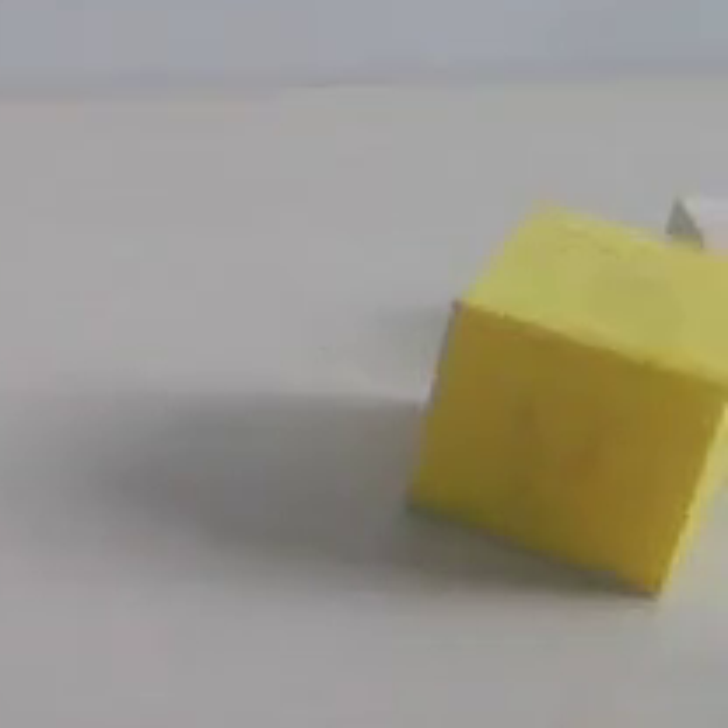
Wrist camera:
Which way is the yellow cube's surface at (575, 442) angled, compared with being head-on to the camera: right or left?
Left.
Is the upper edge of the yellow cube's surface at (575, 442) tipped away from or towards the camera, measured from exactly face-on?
Towards the camera.
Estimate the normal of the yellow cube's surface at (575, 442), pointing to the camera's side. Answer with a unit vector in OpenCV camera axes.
(-0.35, 0.41, -0.84)
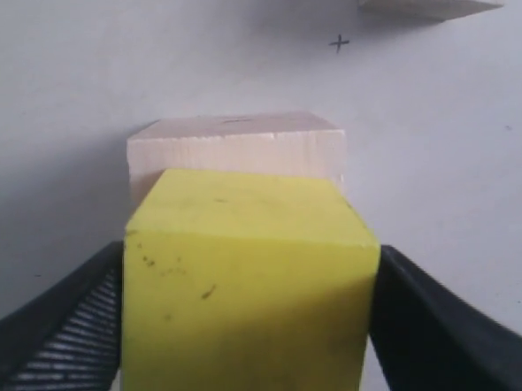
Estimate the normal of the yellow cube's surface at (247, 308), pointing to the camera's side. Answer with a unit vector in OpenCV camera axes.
(0.05, 0.25, -0.97)
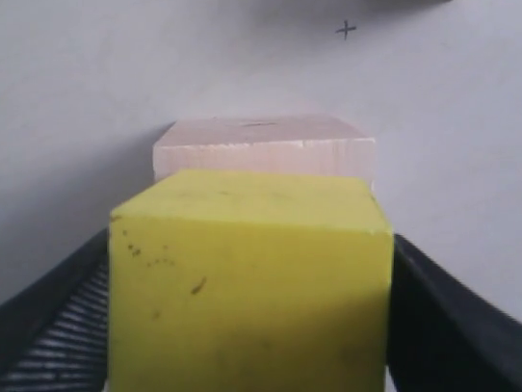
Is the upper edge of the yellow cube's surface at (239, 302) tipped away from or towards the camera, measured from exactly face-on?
Towards the camera.
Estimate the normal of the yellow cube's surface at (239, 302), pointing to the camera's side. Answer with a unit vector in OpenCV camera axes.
(-0.05, 0.14, -0.99)
